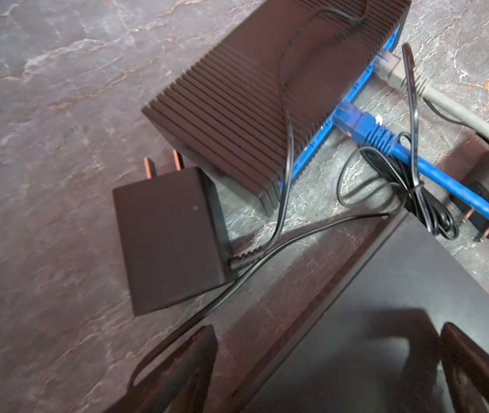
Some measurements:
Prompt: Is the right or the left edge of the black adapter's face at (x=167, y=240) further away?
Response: left

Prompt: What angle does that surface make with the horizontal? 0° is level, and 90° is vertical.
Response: 1 degree

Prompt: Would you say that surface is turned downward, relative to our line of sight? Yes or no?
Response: no

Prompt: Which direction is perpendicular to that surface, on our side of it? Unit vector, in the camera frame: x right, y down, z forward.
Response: [-0.20, -0.25, -0.95]

